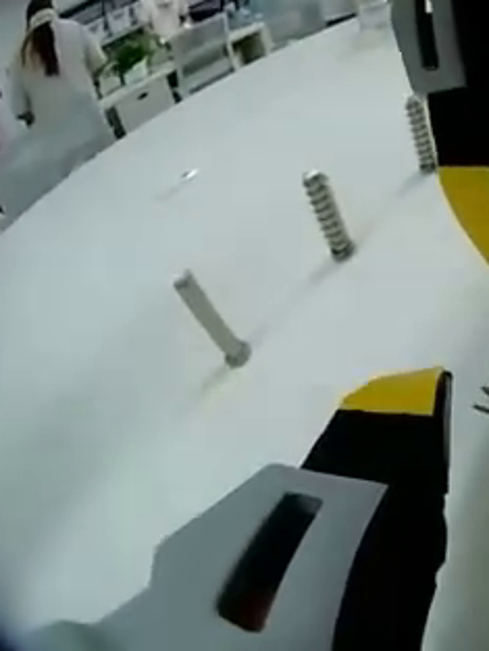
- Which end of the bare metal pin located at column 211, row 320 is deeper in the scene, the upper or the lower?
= lower
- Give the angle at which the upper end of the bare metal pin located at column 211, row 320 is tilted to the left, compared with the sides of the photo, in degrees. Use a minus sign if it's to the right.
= 37
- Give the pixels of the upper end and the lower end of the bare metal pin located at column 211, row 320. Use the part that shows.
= column 180, row 276 and column 244, row 362
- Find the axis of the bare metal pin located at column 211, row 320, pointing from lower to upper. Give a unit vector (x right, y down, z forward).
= [-0.49, -0.65, -0.58]
